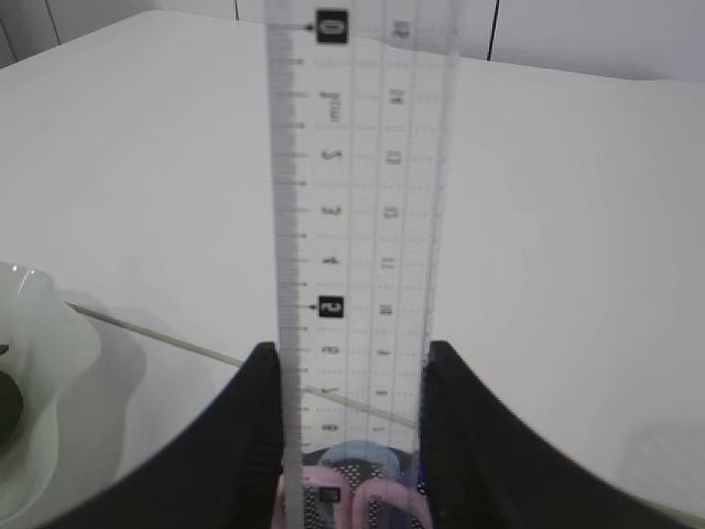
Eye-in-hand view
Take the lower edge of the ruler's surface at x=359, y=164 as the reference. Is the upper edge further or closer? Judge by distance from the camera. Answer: Closer.
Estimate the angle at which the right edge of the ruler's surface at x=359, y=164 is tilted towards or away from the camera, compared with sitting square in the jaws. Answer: 3° towards the camera.
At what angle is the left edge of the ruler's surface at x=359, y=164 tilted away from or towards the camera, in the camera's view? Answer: 1° away from the camera.
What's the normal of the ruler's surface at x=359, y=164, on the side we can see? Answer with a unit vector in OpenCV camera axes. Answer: x=-0.03, y=0.39, z=-0.92
